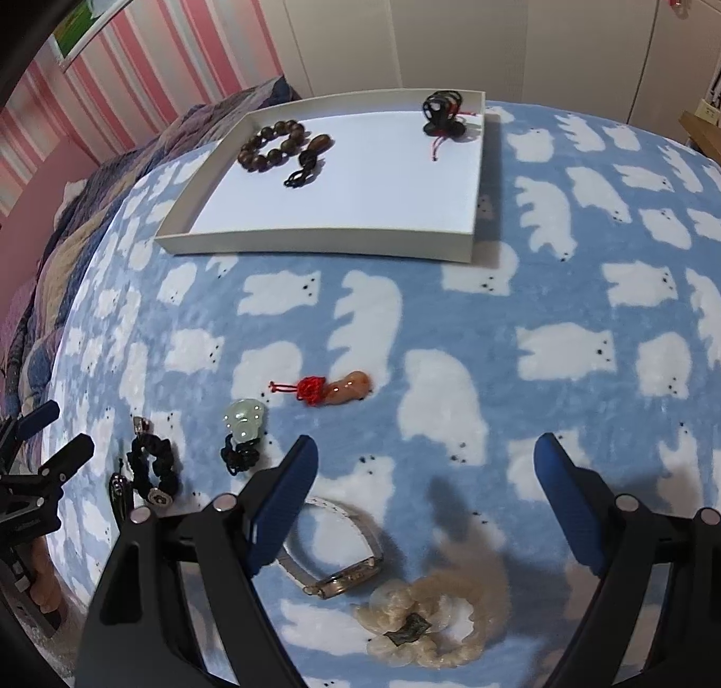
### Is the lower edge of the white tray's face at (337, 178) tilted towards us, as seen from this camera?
yes

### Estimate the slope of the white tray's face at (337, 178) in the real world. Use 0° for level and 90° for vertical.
1 degree

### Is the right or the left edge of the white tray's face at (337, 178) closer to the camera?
the right edge

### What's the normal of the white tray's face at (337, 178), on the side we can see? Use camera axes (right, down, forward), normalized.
x=-0.25, y=-0.35, z=-0.90

